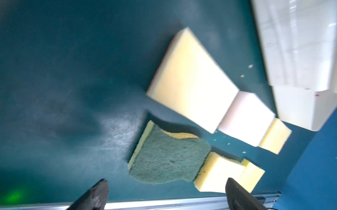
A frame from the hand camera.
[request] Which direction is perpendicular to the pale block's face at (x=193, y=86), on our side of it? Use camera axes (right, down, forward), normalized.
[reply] (0.43, 0.30, -0.85)
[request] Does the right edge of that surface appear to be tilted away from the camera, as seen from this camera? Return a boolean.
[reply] true
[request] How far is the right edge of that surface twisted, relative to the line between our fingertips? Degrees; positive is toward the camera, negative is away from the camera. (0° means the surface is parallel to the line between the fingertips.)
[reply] -24
